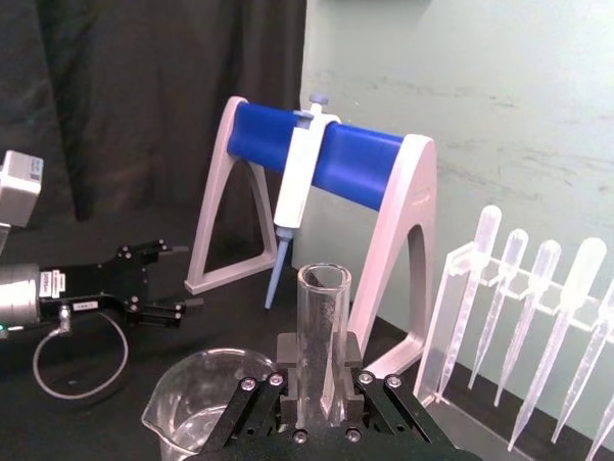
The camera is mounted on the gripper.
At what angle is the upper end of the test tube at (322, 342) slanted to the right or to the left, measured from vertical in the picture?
3 degrees right
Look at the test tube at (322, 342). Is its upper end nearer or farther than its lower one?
nearer
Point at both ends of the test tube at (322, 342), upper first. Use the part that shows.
(326, 263) and (318, 429)
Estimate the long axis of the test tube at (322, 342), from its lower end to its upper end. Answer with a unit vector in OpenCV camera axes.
x=0.03, y=-0.95, z=-0.30
